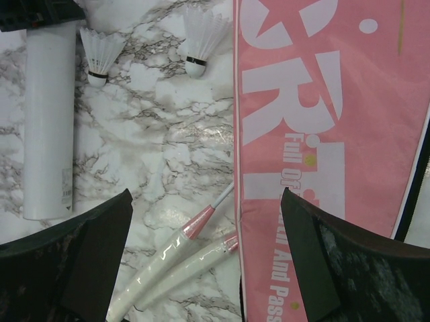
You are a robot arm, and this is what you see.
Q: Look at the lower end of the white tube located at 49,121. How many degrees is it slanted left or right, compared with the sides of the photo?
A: Left by 2°.
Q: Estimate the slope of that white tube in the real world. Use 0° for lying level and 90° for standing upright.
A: 3°.
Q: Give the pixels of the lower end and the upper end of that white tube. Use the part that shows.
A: 45,219 and 53,15
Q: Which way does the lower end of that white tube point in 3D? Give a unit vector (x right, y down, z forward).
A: [-0.08, 1.00, 0.06]
